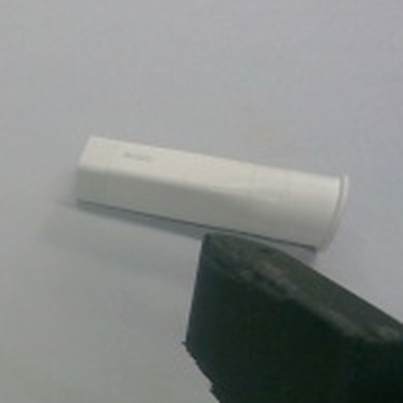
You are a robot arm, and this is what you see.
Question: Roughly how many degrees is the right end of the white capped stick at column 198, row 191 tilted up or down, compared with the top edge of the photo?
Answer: down by 12°

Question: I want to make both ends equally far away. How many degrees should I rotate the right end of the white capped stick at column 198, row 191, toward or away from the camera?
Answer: turn it away from the camera by 1°

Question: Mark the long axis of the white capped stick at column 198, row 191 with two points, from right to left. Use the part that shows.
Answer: column 339, row 220 and column 76, row 165

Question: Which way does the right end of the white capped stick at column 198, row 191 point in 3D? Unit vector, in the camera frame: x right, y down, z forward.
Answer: [0.97, 0.25, -0.01]

